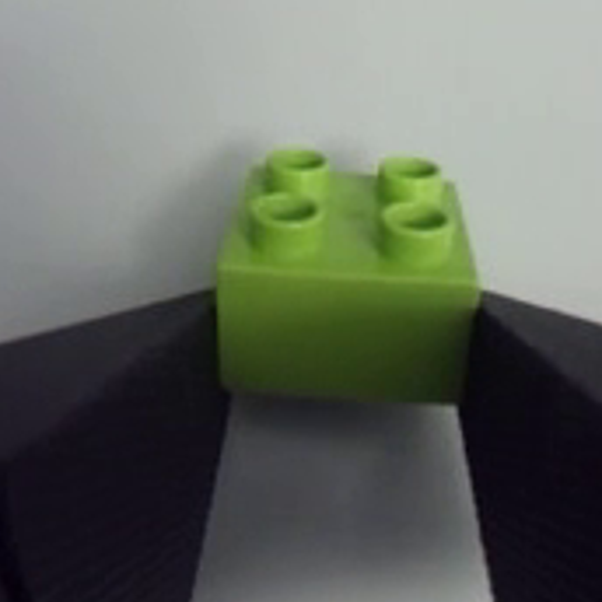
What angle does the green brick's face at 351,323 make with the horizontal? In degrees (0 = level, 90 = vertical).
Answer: 46°.
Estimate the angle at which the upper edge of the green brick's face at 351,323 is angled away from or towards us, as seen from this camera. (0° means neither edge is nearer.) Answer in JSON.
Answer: {"direction": "towards", "degrees": 30}
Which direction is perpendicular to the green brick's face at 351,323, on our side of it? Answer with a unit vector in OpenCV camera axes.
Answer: [-0.10, 0.47, -0.88]
